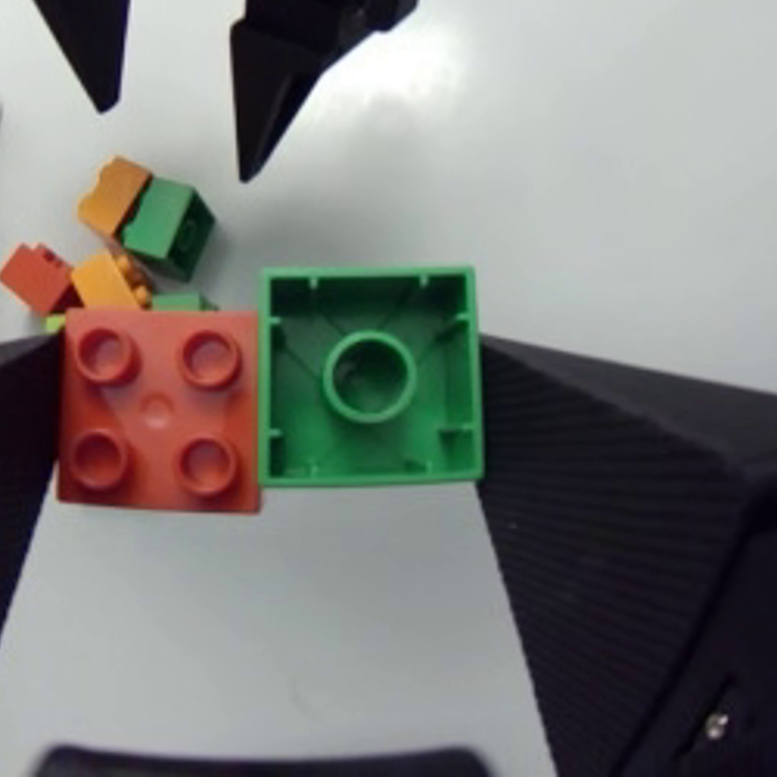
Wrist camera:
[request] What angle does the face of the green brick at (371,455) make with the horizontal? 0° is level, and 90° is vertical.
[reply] 12 degrees
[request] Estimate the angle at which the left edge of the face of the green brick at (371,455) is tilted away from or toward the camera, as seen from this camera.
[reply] 6 degrees toward
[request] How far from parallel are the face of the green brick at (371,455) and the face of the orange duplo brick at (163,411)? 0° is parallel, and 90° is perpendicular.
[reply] 7 degrees
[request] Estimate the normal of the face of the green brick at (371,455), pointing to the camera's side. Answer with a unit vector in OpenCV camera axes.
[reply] [0.13, -0.02, -0.99]
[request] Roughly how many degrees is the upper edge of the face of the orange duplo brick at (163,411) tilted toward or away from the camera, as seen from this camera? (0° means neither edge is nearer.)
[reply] 7 degrees toward
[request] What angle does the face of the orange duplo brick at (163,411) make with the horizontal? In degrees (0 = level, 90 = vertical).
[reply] 14 degrees
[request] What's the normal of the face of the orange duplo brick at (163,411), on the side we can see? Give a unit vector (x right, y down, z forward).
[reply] [0.05, 0.08, -1.00]
